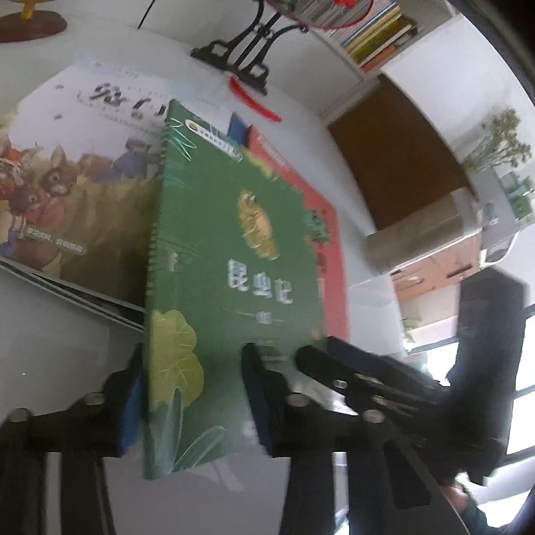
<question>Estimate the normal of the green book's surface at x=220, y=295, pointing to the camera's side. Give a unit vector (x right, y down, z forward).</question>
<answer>[0.79, -0.28, -0.55]</answer>
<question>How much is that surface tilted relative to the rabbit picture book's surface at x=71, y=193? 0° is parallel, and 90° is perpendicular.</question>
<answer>9°.</answer>
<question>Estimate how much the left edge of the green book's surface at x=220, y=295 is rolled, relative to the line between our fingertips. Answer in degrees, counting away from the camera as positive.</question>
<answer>-37</answer>
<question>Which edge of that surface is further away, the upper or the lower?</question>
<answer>The upper edge.</answer>
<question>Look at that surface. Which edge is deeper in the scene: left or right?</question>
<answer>The right edge.</answer>
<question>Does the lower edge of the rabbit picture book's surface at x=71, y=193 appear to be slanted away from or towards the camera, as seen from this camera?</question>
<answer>Towards the camera.</answer>
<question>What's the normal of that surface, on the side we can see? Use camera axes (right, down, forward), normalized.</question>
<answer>[0.68, -0.36, -0.64]</answer>
